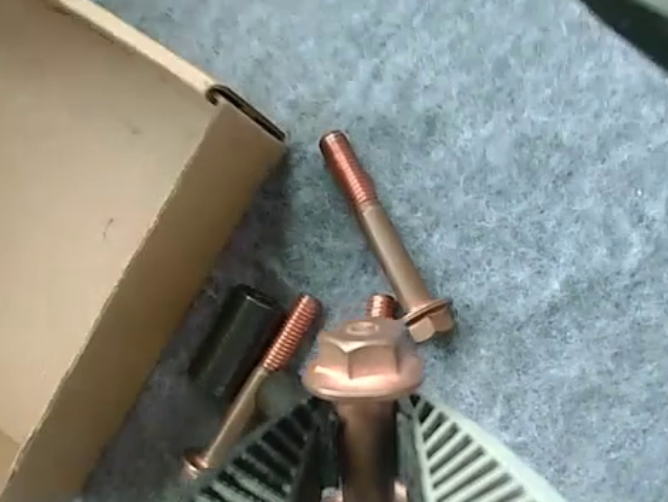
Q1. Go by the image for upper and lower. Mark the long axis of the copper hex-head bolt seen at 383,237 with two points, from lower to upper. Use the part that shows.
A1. 436,337 and 327,133

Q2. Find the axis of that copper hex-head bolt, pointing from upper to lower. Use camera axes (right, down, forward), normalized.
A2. x=0.45, y=0.86, z=-0.24

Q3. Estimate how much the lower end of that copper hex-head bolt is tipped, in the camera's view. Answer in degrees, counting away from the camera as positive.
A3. -13

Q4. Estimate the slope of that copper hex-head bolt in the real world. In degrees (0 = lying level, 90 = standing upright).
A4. 3 degrees

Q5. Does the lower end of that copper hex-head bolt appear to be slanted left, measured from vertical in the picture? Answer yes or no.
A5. no

